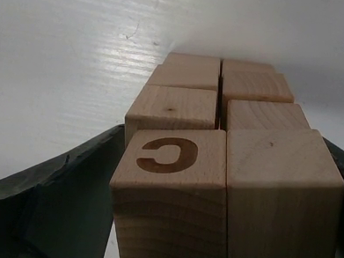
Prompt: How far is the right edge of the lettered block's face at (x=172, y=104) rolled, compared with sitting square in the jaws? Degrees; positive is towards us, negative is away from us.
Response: -4

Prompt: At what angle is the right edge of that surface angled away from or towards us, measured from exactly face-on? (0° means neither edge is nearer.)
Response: 0 degrees.

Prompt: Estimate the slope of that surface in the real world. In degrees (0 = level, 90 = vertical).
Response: 89 degrees.

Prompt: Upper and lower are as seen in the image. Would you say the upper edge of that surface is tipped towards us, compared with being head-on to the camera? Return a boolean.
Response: False

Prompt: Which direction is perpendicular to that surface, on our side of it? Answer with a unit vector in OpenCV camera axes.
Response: x=-0.01, y=-0.88, z=-0.48

